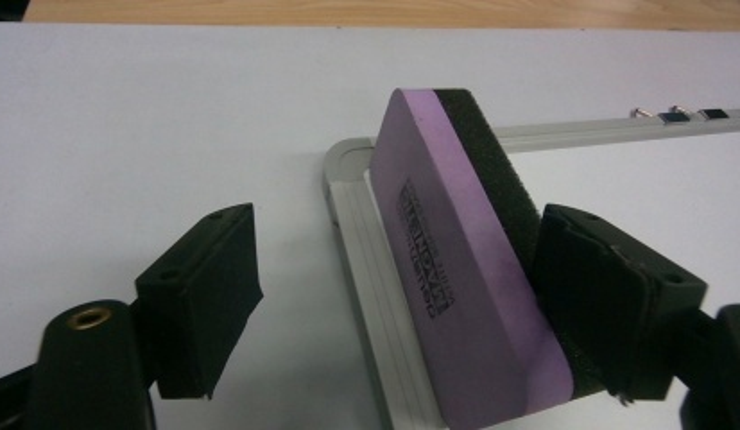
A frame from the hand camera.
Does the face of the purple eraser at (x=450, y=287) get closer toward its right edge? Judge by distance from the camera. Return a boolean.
true

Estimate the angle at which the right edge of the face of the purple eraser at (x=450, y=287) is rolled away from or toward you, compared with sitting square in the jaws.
toward by 71°

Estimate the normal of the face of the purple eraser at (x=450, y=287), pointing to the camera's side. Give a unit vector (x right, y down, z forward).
[-0.94, 0.07, -0.34]

